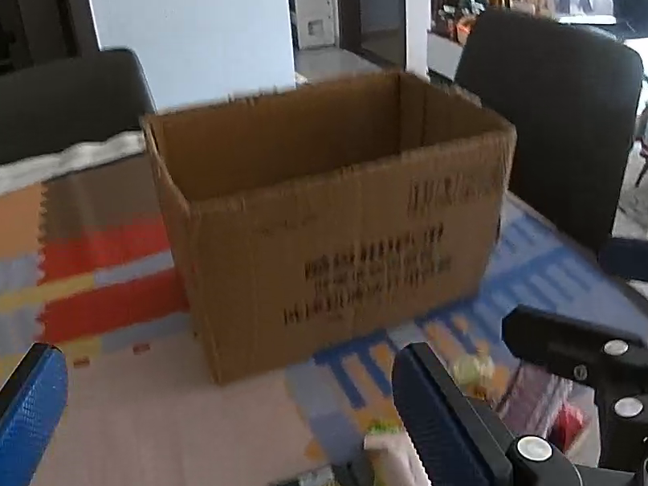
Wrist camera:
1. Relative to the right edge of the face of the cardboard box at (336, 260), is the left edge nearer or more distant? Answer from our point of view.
nearer
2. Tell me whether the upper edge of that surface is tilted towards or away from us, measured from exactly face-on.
towards
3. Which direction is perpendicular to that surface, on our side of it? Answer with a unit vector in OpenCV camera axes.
x=0.41, y=0.57, z=-0.71
